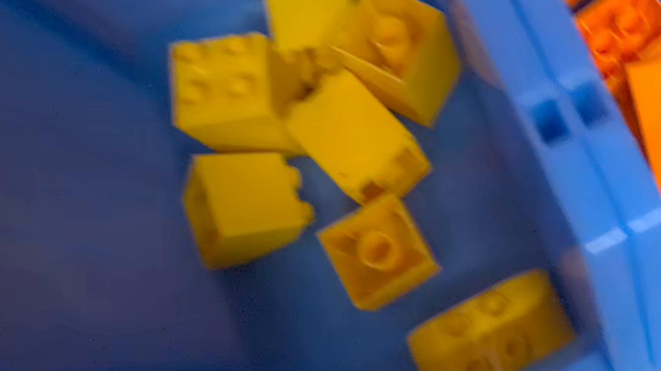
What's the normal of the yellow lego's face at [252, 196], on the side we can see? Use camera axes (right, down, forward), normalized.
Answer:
(0.22, -0.42, -0.88)
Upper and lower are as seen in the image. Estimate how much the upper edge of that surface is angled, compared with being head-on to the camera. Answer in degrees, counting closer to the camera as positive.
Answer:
-24
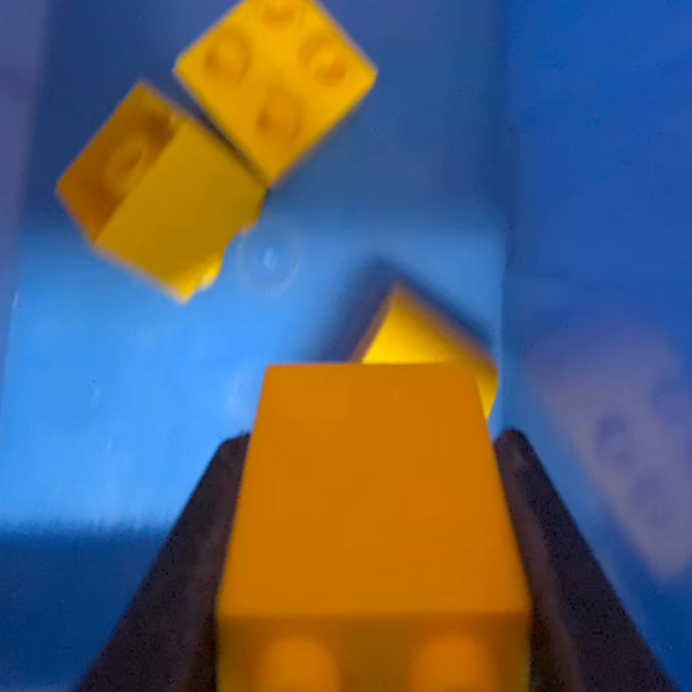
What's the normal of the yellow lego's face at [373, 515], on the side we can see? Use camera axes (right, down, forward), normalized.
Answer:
(0.03, -0.82, -0.57)
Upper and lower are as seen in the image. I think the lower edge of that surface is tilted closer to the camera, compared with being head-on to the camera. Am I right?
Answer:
yes
